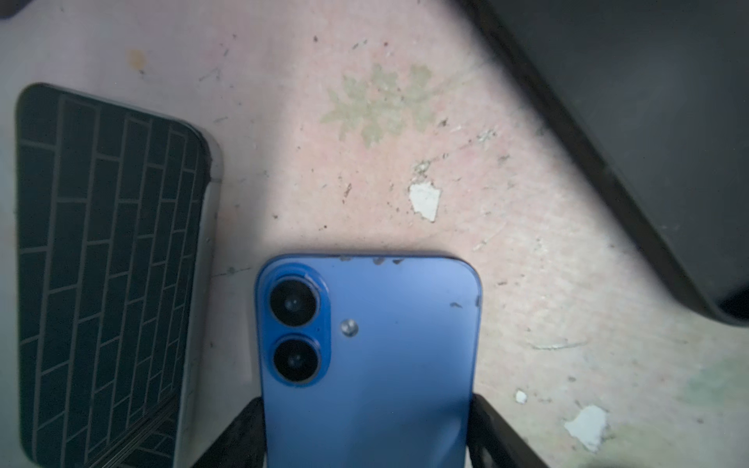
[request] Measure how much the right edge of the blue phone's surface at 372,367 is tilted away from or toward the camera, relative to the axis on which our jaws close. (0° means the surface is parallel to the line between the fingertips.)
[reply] 0°
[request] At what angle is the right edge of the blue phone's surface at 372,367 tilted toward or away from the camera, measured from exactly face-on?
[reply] away by 3°
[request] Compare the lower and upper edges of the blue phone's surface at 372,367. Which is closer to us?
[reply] upper
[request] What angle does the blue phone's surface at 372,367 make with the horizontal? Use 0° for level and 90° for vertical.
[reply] 8°
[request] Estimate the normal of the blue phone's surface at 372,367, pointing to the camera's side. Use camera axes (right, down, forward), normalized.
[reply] [0.06, 0.13, -0.99]
